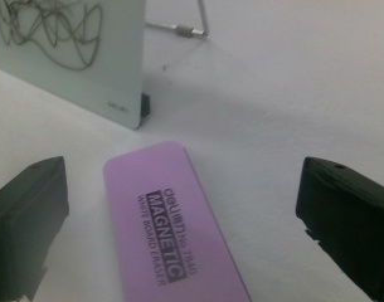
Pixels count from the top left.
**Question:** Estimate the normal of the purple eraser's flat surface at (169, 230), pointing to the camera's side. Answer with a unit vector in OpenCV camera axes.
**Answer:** x=-0.05, y=-0.63, z=-0.78

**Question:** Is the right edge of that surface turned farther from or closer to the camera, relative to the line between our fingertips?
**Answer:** Closer to the camera

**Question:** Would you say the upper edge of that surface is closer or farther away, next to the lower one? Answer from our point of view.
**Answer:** Farther away

